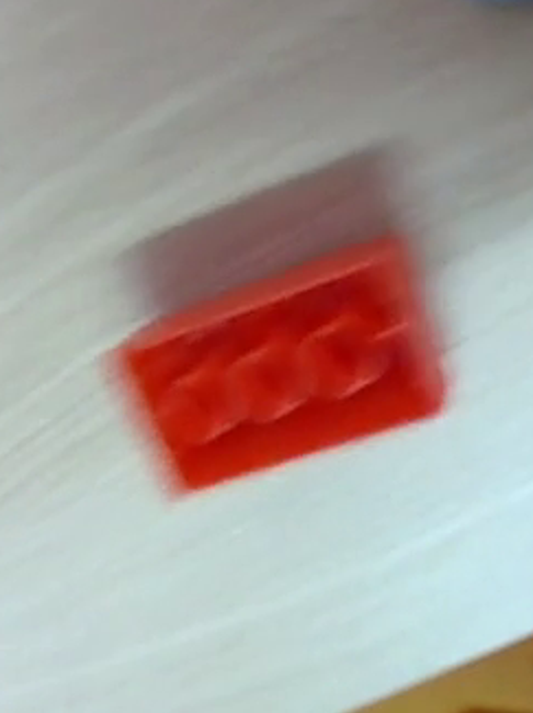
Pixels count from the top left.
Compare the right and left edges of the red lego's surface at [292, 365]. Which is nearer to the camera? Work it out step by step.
Normal (right, down, forward): x=-0.29, y=0.26, z=-0.92
Result: right
